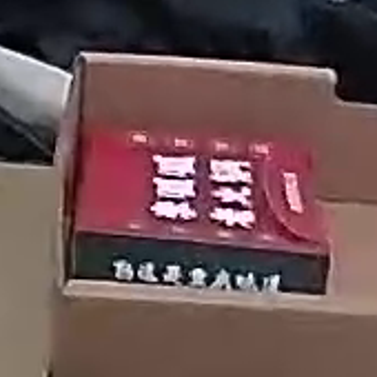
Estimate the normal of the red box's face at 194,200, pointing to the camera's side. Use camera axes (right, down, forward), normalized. (0.09, -0.88, -0.47)
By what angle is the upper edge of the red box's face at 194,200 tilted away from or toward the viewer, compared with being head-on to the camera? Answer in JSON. {"direction": "away", "degrees": 62}
